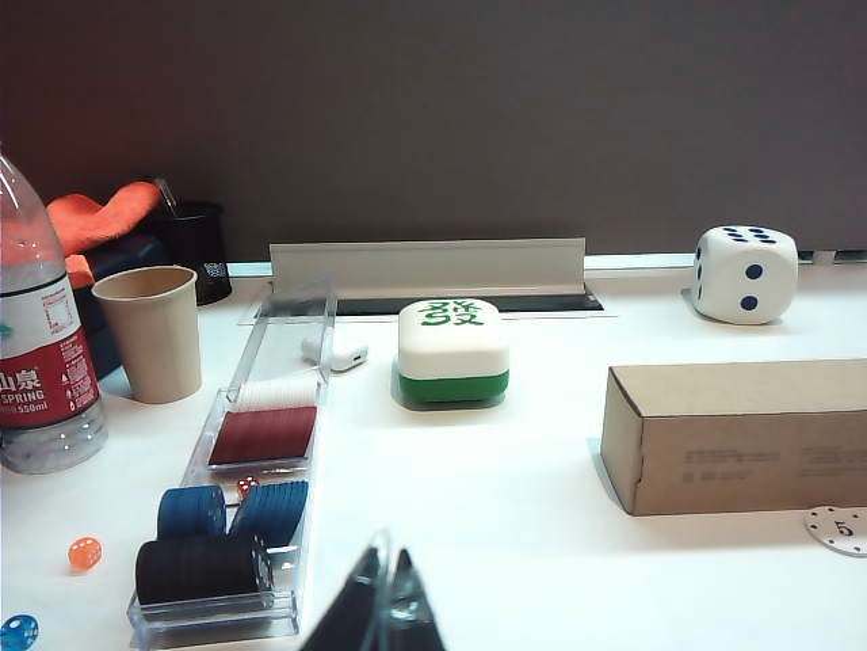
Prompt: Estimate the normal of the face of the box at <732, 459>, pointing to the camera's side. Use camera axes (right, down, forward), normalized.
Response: x=0.03, y=0.36, z=-0.93

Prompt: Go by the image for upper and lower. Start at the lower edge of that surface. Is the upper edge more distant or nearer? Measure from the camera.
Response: nearer

